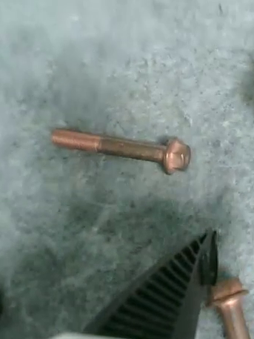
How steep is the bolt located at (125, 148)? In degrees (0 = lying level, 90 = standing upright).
5°.
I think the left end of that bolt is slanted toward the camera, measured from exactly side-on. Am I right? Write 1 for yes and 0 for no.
0
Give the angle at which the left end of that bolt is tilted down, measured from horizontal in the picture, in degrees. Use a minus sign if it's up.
-10
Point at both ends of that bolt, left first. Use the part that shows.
(51, 135) and (190, 159)
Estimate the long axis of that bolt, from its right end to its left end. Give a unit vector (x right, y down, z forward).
[-0.90, -0.16, 0.40]
